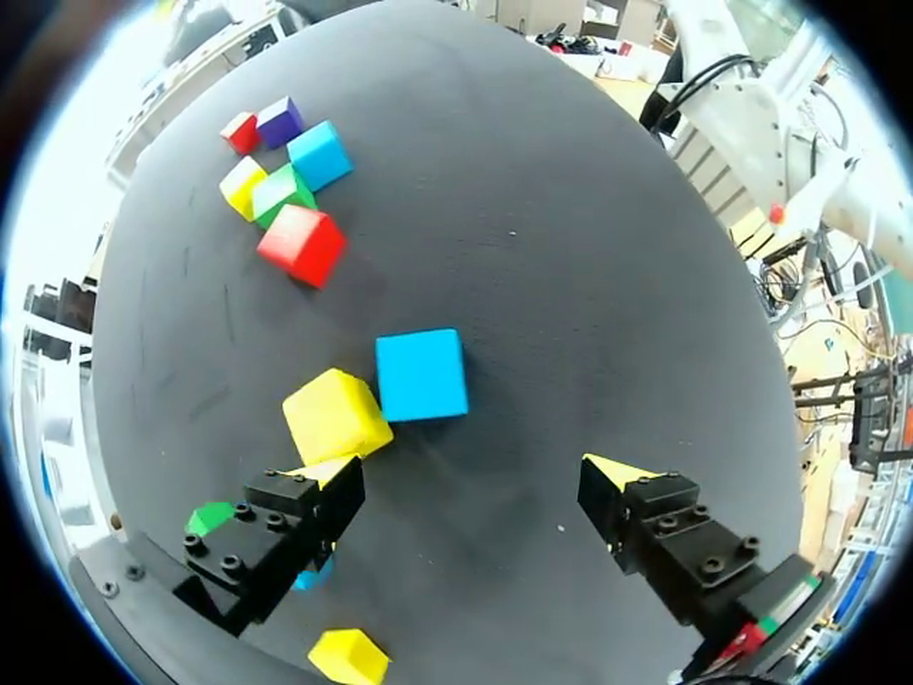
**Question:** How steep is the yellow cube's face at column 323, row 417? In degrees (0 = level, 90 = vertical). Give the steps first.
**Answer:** Normal (right, down, forward): [-0.07, -0.25, -0.97]
Up: [-0.06, -0.20, -0.98]
Result: 3°

